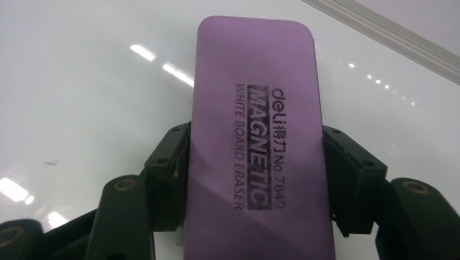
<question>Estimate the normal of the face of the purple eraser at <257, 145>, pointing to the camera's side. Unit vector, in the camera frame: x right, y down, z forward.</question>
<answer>x=0.07, y=-0.23, z=-0.97</answer>
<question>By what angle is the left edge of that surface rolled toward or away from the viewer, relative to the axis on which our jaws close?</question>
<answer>Toward by 3°</answer>
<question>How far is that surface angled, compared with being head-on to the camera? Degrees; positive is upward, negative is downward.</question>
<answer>10</answer>
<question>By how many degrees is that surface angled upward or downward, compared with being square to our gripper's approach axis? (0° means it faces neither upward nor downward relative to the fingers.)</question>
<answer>Up by 31°</answer>
